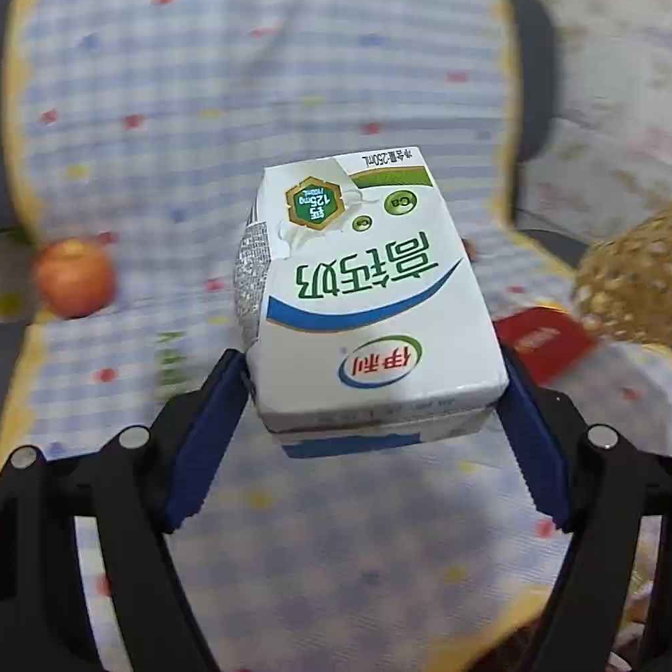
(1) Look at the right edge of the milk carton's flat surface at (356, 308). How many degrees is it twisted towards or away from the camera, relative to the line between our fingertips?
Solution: Towards the camera by 4°.
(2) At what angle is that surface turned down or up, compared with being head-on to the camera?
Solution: Up by 33°.
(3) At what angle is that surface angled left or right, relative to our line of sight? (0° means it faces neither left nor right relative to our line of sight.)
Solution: Left by 5°.
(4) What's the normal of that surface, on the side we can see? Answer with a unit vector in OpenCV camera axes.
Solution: [-0.12, -0.48, -0.87]
